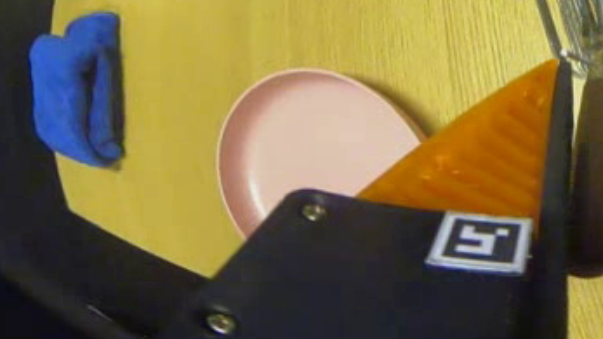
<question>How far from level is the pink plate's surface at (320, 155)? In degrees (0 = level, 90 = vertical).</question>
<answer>4 degrees</answer>
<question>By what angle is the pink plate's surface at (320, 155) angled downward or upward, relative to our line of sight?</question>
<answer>Down by 2 degrees</answer>
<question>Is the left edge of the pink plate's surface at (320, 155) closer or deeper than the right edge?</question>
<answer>Deeper</answer>
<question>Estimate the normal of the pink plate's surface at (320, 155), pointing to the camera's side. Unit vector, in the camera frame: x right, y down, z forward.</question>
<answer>[-0.69, 0.05, -0.72]</answer>
